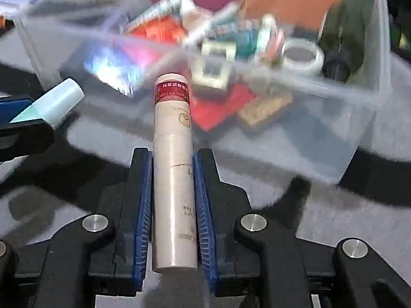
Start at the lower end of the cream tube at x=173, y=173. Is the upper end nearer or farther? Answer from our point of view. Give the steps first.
Ends: upper x=171, y=73; lower x=176, y=272
Axis, lower to upper (right, down, forward): [-0.09, -0.82, 0.57]
Result: Farther.
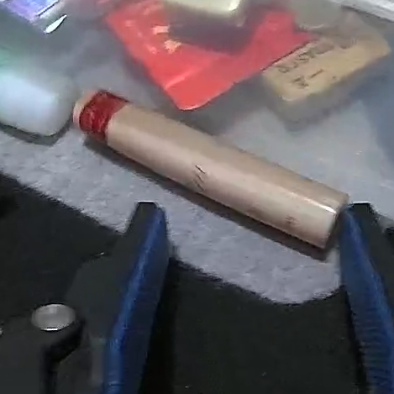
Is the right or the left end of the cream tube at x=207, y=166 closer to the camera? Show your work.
Ends: left x=79, y=101; right x=336, y=226
Axis, right to left (right, down, forward): [-0.82, -0.42, 0.39]
Result: Right.
